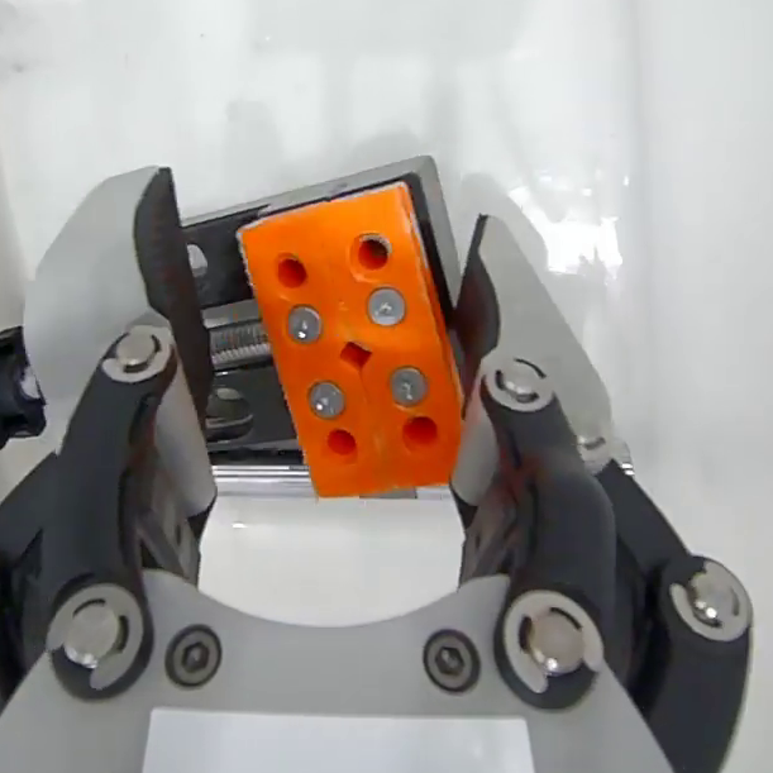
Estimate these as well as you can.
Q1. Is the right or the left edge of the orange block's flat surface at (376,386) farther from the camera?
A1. the left edge

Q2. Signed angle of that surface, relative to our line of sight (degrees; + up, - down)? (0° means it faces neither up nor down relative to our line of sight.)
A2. -27

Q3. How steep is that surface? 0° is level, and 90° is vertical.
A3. 3 degrees

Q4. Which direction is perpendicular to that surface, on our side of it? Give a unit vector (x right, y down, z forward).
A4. x=-0.13, y=0.45, z=-0.88

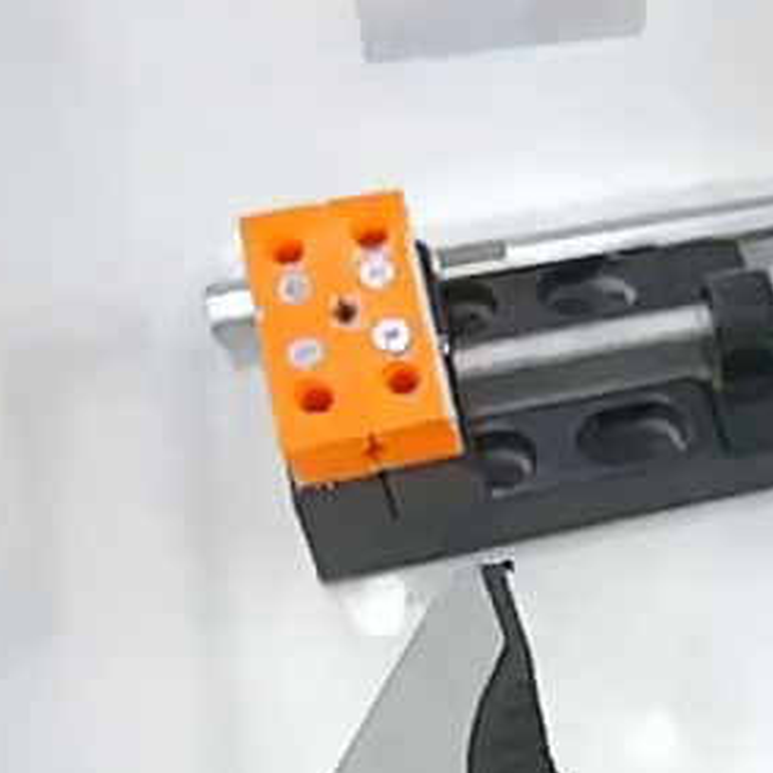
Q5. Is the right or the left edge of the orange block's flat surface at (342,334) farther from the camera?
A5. the left edge

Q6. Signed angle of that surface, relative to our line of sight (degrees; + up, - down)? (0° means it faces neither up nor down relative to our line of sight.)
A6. 33

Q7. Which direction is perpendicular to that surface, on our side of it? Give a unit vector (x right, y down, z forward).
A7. x=-0.21, y=-0.50, z=-0.84

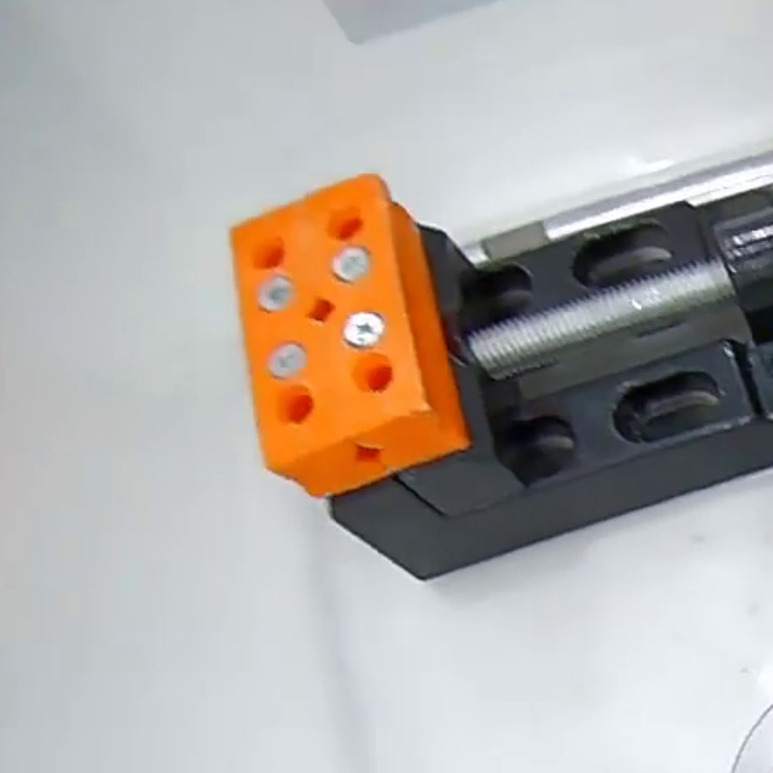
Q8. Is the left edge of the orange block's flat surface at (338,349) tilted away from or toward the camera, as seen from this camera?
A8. away from the camera

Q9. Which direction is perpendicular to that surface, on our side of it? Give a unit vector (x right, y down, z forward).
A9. x=-0.55, y=-0.44, z=-0.71

